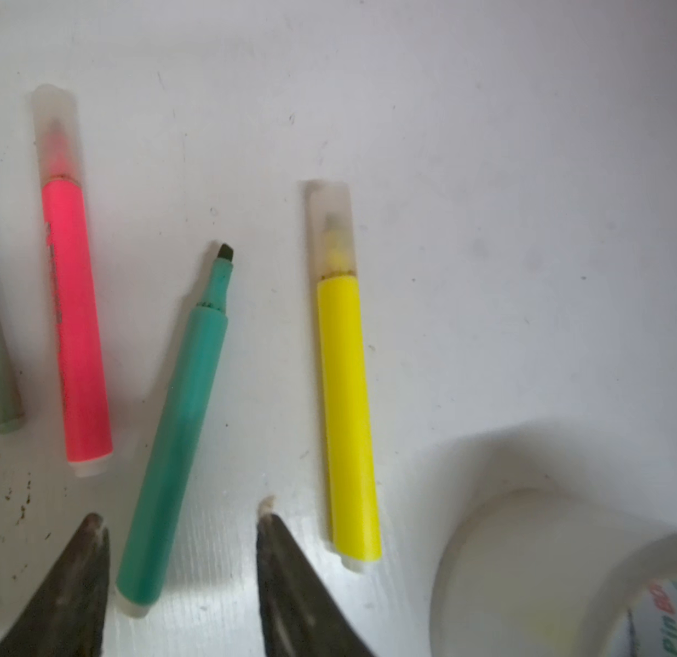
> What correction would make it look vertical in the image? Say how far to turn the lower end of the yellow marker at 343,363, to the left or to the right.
Turn it to the left by 4°
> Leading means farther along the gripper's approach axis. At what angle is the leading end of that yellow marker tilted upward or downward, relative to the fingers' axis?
Upward by 55°
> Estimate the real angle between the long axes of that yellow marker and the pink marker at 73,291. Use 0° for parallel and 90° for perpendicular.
8°
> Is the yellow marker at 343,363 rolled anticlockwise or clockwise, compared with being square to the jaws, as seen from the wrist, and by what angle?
Anticlockwise by 1°
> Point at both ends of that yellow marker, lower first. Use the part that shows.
356,568 and 330,178
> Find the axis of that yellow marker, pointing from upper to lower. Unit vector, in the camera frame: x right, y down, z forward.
x=0.07, y=0.99, z=-0.12
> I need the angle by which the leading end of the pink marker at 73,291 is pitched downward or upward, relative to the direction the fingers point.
Upward by 56°
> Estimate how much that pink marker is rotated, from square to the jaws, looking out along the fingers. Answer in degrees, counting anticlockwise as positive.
10
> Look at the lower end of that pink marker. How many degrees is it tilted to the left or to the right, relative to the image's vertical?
To the right by 6°
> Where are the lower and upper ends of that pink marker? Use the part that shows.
93,474 and 51,85
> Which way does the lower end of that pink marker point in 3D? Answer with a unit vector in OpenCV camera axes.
x=0.19, y=0.98, z=-0.06
